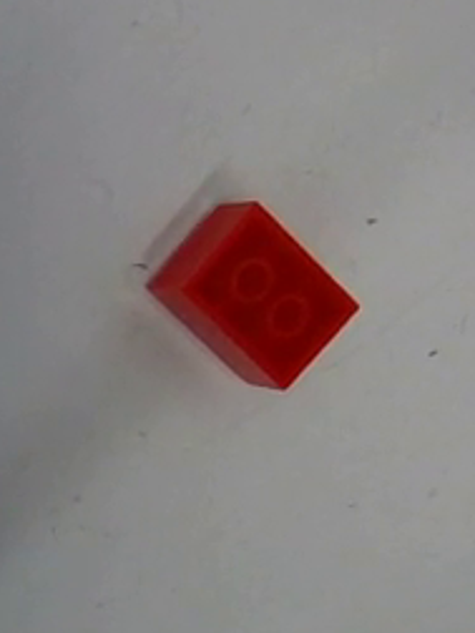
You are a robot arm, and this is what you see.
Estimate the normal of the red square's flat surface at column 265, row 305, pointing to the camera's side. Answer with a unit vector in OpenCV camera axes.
x=0.51, y=0.10, z=-0.85
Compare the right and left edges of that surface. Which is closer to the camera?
the left edge
